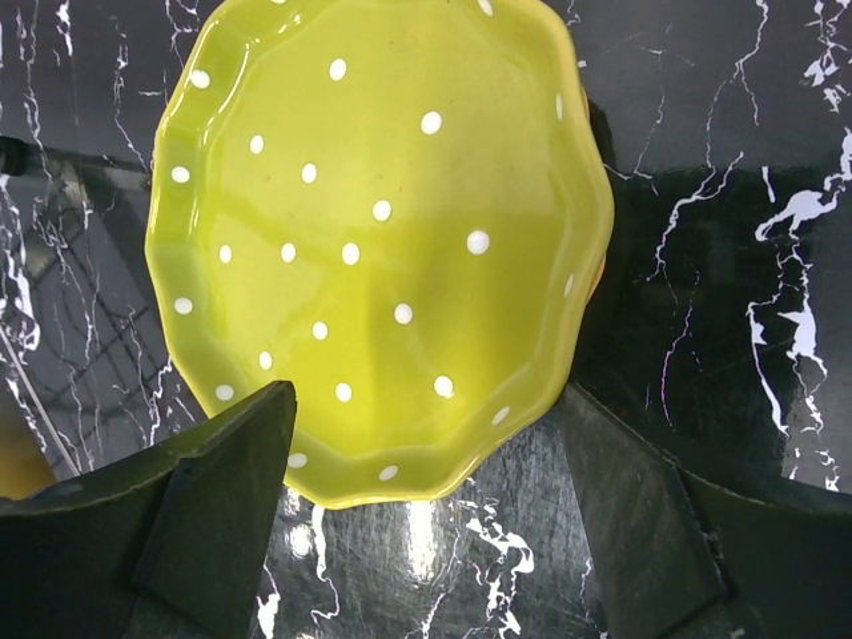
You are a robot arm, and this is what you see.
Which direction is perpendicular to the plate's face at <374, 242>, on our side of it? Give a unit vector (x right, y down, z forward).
(-0.49, 0.08, -0.87)
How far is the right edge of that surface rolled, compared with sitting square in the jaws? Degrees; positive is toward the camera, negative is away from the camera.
29
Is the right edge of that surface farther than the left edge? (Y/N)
N
